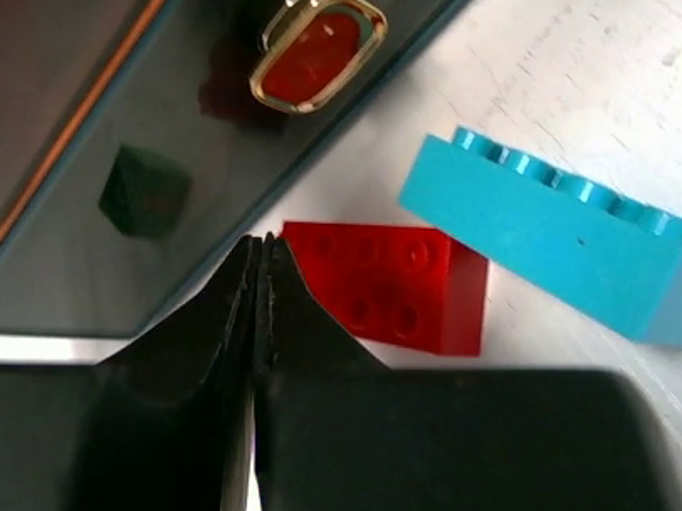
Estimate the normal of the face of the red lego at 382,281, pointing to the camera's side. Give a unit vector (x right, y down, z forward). [-0.68, -0.07, -0.73]
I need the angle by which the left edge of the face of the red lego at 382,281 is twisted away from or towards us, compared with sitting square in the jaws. away by 47°
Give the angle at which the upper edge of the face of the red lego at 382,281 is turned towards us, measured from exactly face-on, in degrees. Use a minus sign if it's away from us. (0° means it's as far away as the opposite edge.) -3
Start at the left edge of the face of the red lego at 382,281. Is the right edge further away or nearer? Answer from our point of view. nearer
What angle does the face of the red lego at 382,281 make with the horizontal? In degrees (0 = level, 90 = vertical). 3°
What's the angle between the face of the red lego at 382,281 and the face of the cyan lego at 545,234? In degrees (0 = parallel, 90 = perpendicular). 4°
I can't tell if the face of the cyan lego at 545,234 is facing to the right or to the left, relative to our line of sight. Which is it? left
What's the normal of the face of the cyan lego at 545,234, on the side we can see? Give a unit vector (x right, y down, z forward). [-0.66, -0.14, -0.74]
